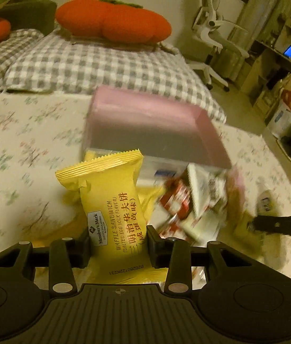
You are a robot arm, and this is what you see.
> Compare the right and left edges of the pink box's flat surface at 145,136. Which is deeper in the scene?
The right edge.
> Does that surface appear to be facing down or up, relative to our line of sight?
Up.
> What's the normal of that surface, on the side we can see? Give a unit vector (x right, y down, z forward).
[0.29, -0.61, -0.74]
